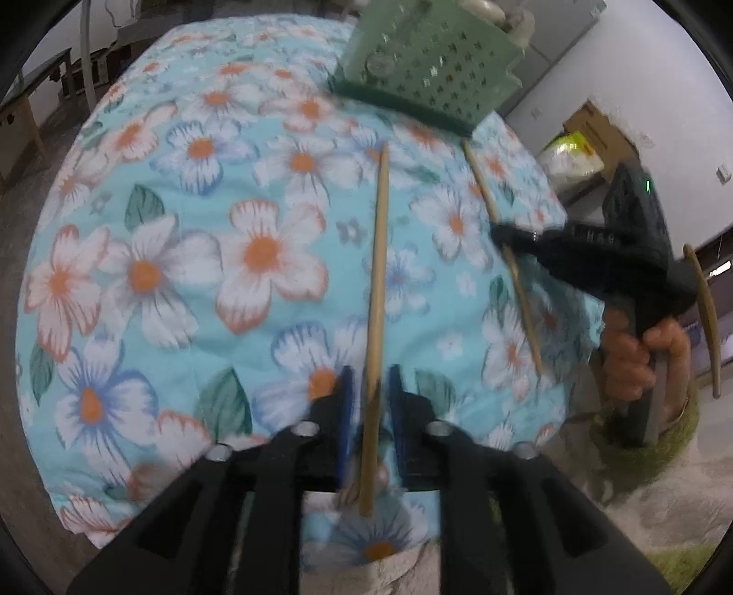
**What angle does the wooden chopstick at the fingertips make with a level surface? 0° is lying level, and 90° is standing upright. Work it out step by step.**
Ends: lower (365, 516); upper (384, 142)
Axis, upper to lower (right, down, forward): [-0.06, 0.91, -0.40]
Up: [0.39, -0.34, -0.86]
Result: 1°

